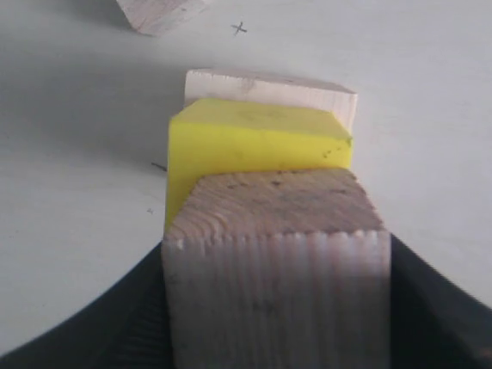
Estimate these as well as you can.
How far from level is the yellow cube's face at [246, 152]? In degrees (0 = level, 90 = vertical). 0°
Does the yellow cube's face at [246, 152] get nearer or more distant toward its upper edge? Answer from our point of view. nearer
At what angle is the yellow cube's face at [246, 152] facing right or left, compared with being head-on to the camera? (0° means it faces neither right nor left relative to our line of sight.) 7° left
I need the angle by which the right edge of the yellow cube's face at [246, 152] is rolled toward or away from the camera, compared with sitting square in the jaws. 4° toward
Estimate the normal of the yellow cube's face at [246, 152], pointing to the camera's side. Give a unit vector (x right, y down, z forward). [-0.12, 0.28, -0.95]
